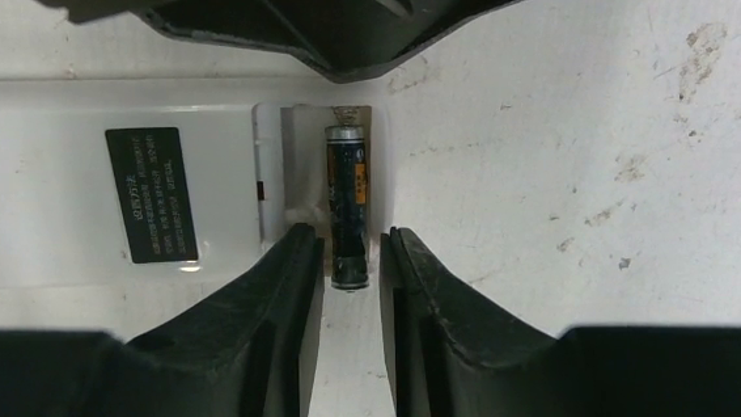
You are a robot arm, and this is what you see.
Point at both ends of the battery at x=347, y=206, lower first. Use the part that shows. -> x=350, y=289 and x=345, y=125
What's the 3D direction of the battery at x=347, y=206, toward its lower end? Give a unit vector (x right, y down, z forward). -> [0.03, 0.97, 0.24]
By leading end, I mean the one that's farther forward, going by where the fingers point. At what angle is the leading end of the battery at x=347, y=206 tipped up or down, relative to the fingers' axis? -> 50° up
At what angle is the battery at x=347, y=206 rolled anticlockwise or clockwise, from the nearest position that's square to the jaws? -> 2° anticlockwise
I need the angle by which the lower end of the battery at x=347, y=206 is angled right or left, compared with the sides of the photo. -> 2° right
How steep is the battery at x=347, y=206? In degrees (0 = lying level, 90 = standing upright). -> 14°
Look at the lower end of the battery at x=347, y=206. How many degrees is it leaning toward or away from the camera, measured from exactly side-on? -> 14° away from the camera
